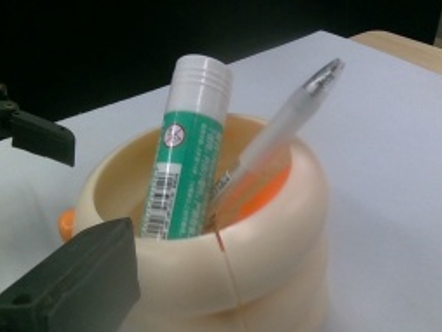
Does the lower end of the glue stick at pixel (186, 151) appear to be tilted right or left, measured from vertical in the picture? left
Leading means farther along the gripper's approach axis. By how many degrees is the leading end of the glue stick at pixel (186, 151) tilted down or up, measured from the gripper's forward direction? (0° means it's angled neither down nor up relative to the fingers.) up by 60°
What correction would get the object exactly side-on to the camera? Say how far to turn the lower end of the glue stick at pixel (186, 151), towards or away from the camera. turn it away from the camera by 20°
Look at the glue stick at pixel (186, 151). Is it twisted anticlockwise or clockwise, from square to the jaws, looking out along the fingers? clockwise
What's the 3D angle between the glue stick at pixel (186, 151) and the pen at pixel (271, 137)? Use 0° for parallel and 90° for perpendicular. 51°
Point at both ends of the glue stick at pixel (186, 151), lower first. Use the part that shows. (169, 241) and (205, 56)
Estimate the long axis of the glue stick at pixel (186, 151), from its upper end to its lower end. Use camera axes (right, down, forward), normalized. (-0.17, 0.94, -0.30)
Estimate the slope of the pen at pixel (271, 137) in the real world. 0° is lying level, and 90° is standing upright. 40°
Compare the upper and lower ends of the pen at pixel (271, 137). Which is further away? lower
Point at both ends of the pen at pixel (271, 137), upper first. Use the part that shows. (343, 62) and (204, 208)
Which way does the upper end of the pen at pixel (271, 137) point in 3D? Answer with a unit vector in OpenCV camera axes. (0.62, -0.68, -0.40)
